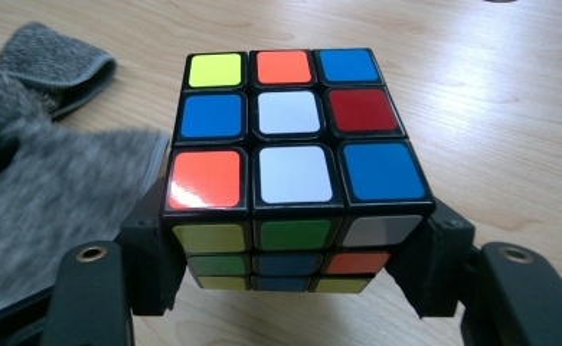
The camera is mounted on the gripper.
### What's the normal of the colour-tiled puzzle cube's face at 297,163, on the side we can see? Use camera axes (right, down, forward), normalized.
(0.03, -0.54, -0.84)

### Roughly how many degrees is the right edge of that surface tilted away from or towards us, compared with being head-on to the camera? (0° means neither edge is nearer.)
away from us by 5 degrees

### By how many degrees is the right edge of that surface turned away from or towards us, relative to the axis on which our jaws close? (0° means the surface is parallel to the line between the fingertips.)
towards us by 3 degrees

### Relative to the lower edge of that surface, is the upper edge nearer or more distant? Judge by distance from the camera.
more distant

